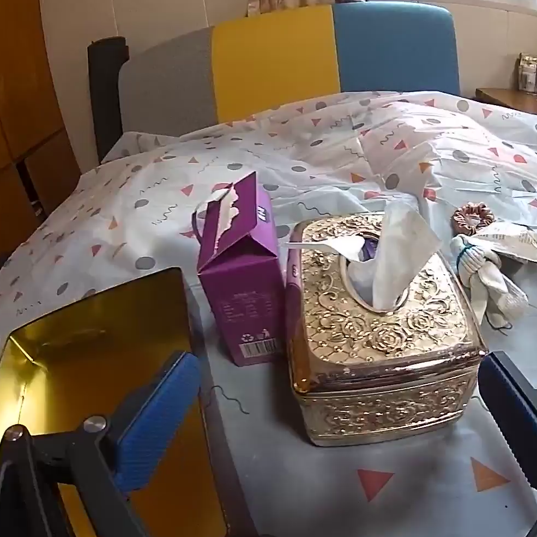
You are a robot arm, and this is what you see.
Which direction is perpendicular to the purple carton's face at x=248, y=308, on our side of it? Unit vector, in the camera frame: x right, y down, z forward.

[0.11, 0.62, -0.78]

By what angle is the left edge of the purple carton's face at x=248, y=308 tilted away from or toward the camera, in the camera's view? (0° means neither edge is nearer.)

6 deg toward

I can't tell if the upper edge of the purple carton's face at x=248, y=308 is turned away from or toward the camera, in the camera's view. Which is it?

Toward

